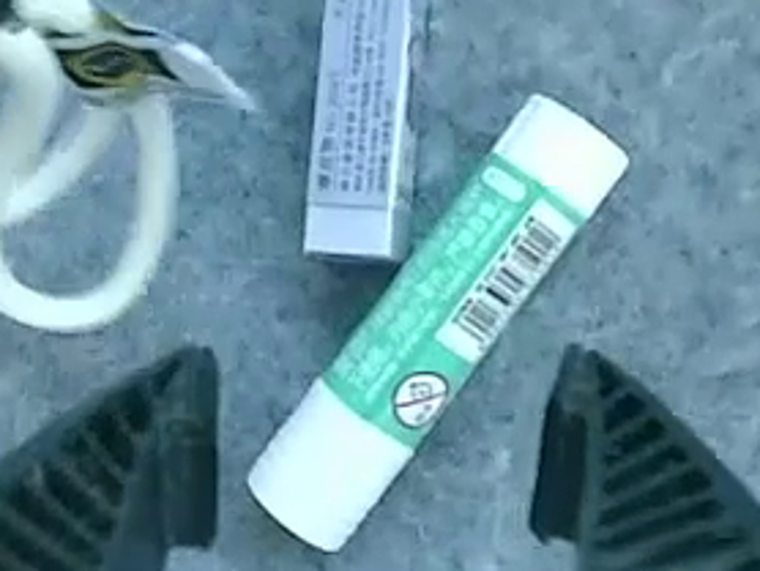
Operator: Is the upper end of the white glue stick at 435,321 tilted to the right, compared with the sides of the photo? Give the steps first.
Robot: Ends: upper 581,116; lower 286,531
Result: Yes
